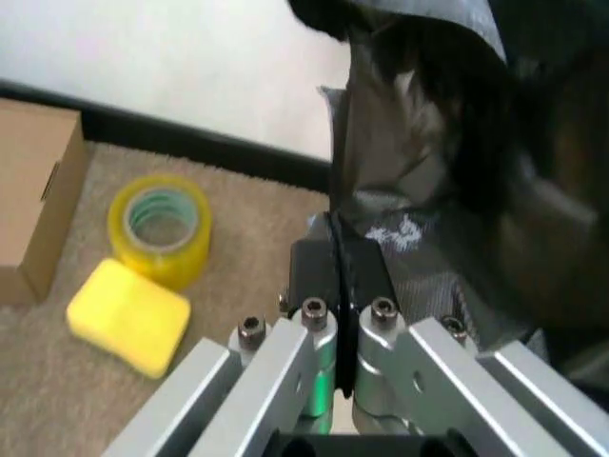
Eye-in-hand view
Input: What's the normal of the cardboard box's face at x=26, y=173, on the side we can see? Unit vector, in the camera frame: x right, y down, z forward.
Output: x=0.34, y=-0.63, z=-0.70
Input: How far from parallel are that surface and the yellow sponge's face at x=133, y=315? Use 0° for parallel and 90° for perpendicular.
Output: 6 degrees.
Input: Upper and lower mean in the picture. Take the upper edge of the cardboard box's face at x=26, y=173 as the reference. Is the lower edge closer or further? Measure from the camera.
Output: Closer.
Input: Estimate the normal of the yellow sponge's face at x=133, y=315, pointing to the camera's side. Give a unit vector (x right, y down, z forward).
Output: x=0.31, y=-0.56, z=-0.77
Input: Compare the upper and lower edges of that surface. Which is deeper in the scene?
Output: The upper edge.
